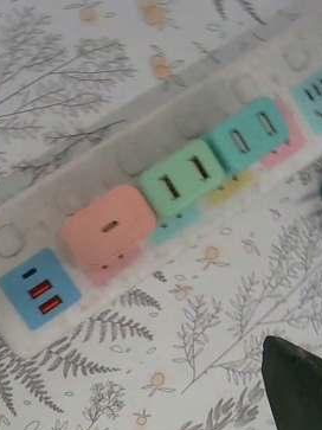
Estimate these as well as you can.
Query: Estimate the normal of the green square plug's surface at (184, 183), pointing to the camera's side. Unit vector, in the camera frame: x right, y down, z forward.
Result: [0.29, -0.14, -0.95]
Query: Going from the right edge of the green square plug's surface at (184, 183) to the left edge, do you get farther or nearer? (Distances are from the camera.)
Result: nearer
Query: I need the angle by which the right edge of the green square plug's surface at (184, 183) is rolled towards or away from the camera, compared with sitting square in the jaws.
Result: away by 12 deg
